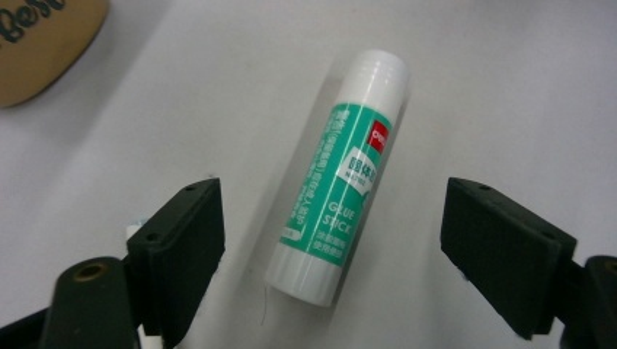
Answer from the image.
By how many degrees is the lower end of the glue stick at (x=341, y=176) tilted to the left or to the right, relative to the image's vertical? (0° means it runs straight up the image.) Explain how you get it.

Ends: lower (x=294, y=296); upper (x=388, y=53)
Result: Left by 21°

